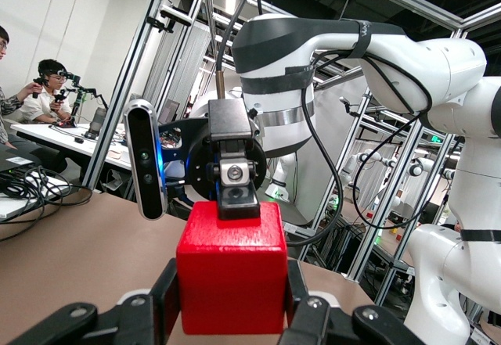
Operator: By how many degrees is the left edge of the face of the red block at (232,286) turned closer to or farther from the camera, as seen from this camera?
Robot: 4° farther from the camera
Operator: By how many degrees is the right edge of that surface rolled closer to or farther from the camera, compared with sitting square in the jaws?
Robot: 0°
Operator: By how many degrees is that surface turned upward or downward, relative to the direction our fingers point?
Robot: 9° downward
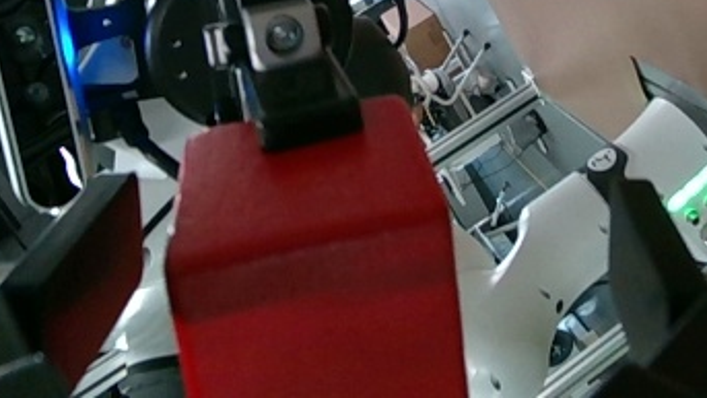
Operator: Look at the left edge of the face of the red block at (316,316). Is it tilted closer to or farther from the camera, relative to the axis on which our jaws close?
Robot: closer to the camera
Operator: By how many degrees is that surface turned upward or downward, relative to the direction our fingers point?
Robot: 3° downward
